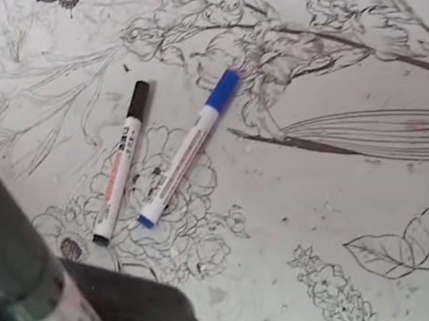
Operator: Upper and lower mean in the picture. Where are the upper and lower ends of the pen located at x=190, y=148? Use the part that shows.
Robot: x=235, y=71 and x=144, y=227
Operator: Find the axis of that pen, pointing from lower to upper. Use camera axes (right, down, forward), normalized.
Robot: (0.51, -0.83, 0.21)
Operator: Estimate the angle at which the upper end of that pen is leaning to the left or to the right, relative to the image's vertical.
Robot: Right by 30°
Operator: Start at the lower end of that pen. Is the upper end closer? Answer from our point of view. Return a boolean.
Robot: False
